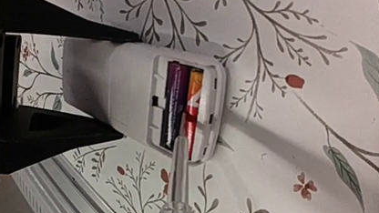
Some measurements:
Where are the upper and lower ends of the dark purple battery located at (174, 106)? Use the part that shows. (181, 63) and (167, 149)
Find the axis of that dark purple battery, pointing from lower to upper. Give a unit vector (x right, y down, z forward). x=0.17, y=-0.96, z=-0.22
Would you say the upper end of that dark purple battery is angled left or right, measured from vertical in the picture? Right
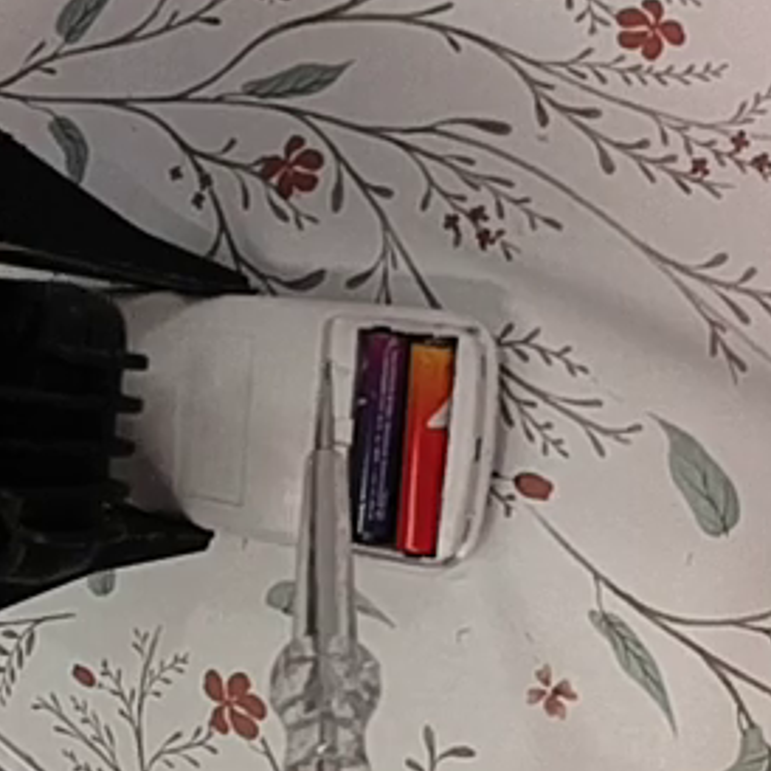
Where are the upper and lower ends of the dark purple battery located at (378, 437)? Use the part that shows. (381, 330) and (374, 544)
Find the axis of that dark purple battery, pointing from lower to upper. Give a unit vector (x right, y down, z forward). x=0.03, y=-1.00, z=-0.05
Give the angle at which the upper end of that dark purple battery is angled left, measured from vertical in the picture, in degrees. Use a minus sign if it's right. -2
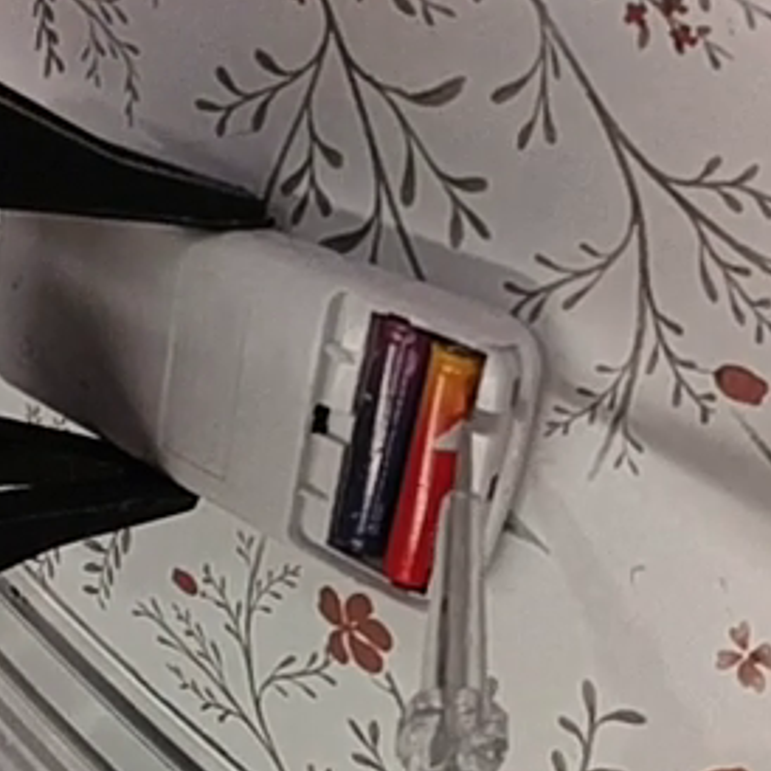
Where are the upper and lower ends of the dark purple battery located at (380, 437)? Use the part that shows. (407, 319) and (353, 556)
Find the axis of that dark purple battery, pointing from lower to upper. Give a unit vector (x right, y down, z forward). x=0.21, y=-0.92, z=-0.34
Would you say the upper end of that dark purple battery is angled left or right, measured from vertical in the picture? Right
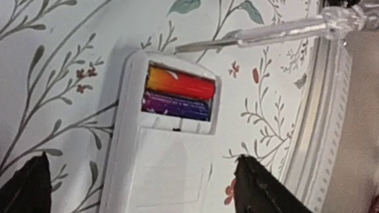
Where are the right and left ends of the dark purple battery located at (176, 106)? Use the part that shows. (211, 113) and (142, 99)
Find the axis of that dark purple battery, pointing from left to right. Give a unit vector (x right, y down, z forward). x=0.69, y=0.14, z=0.71
